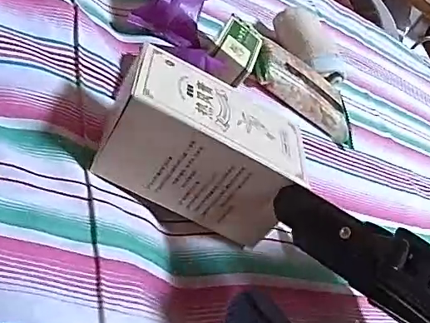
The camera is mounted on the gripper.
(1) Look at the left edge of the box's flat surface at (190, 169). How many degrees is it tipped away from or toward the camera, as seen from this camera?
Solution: away from the camera by 5 degrees
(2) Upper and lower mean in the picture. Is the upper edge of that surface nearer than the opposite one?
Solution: yes
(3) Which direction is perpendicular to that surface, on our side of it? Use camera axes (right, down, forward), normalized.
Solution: (-0.02, 0.66, -0.75)
